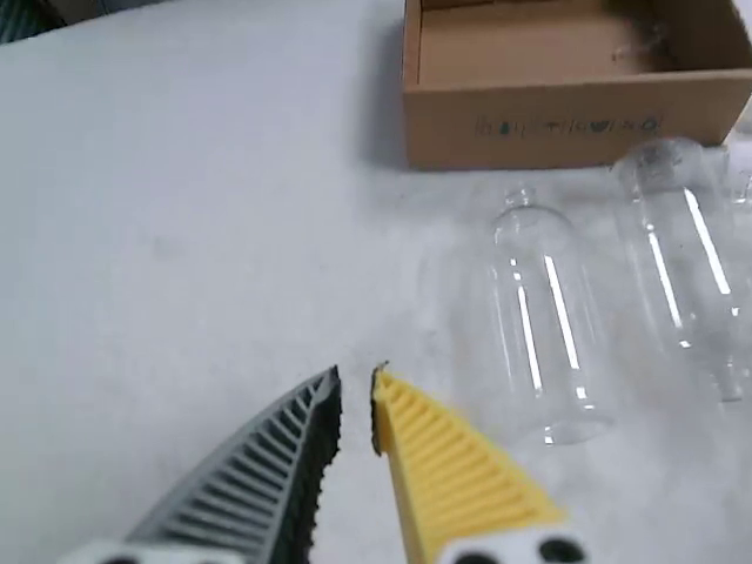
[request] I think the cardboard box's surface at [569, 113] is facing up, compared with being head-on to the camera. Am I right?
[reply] no
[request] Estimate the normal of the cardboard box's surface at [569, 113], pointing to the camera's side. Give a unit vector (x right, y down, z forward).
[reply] (-0.06, 0.85, -0.52)
